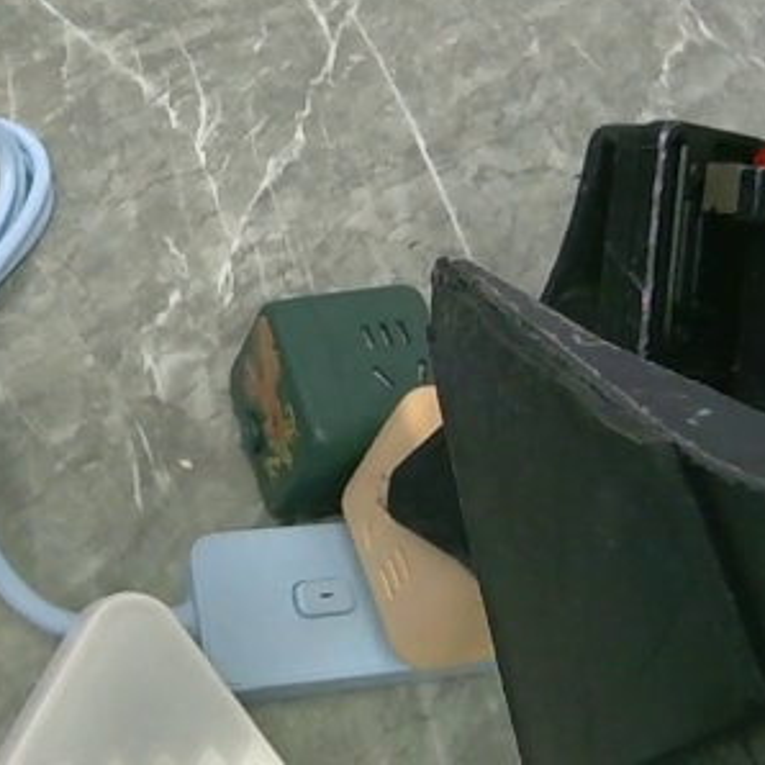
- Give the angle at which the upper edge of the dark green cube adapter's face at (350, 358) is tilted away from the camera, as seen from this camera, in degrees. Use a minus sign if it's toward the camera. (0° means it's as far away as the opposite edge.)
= 30
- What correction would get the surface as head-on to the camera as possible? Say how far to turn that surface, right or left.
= Turn it 19 deg left.
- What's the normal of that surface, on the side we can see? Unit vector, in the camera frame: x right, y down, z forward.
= (0.32, -0.46, -0.83)
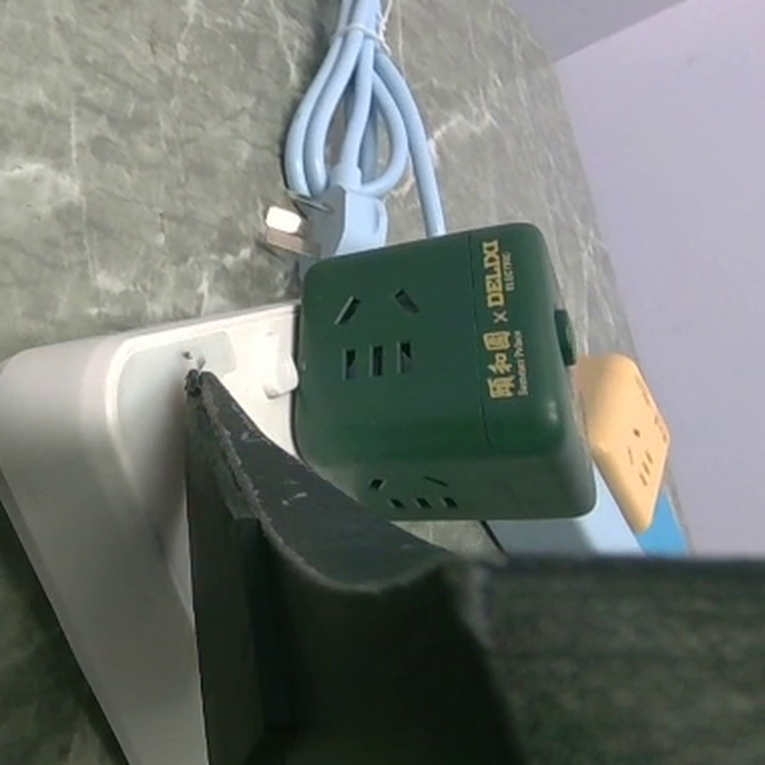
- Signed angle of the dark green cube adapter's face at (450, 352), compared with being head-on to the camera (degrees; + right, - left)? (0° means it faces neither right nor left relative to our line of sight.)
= -5
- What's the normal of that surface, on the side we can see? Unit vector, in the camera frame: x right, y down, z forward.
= (-0.16, -0.34, -0.93)
